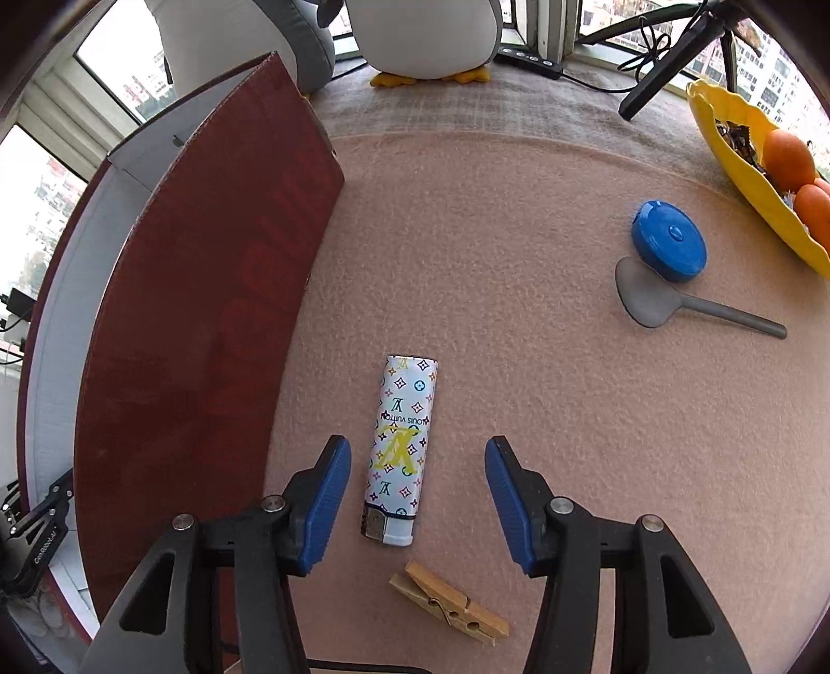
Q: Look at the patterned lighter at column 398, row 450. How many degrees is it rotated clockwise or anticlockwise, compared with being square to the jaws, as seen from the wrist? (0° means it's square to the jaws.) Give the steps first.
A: Ends: upper column 410, row 355; lower column 387, row 544
Axis, lower to upper (right, down, forward): x=0.12, y=-0.96, z=0.27
Fingers: x=0.00, y=-0.19, z=0.98
Result: clockwise by 7°
